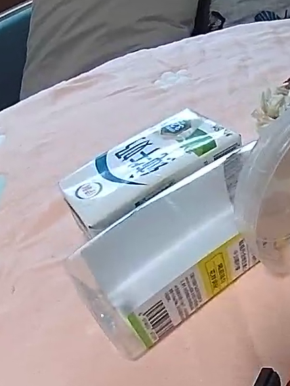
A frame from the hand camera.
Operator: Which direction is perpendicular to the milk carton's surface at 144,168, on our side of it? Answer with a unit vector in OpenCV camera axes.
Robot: (-0.29, -0.77, -0.57)
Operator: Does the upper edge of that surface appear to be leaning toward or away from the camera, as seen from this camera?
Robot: away from the camera
